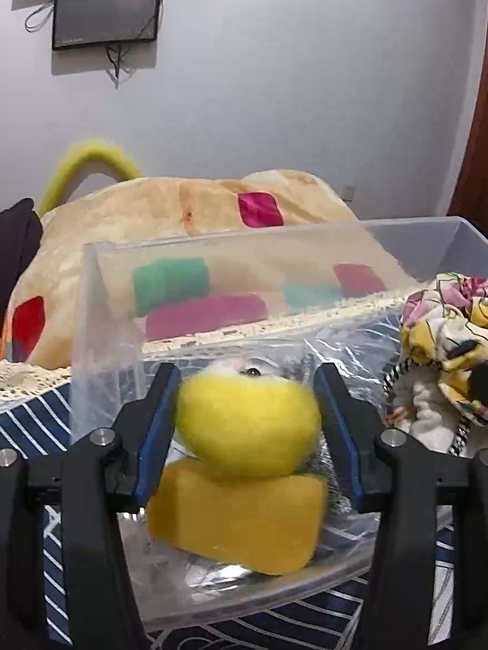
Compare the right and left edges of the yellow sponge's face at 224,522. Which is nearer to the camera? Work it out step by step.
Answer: Normal (right, down, forward): x=-0.34, y=-0.26, z=-0.90
Result: Right
